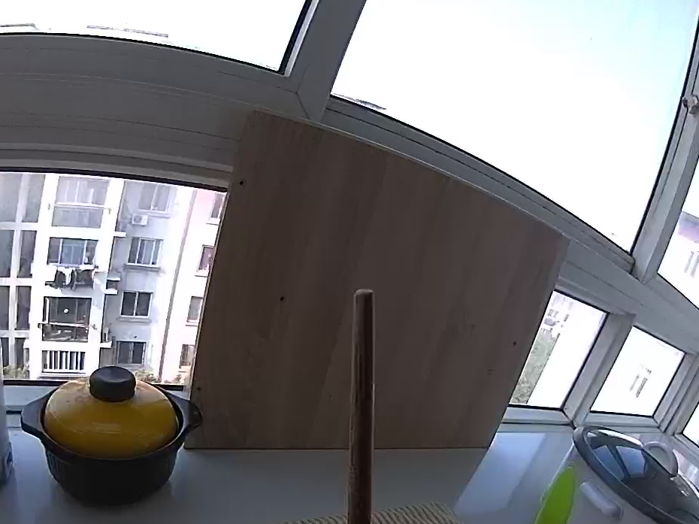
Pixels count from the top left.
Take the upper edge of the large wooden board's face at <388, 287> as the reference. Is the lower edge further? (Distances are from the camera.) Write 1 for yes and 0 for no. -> 1
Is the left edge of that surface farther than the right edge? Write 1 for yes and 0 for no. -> 0
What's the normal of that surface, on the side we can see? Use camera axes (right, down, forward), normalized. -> [0.44, 0.20, -0.87]
